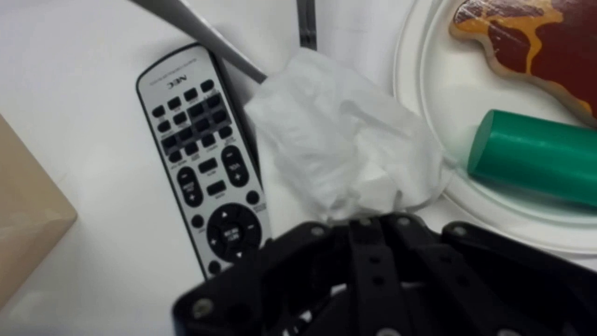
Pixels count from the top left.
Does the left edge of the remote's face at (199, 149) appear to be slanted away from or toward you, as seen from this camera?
away from me
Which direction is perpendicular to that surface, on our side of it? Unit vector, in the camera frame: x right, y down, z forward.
[-0.24, -0.06, -0.97]
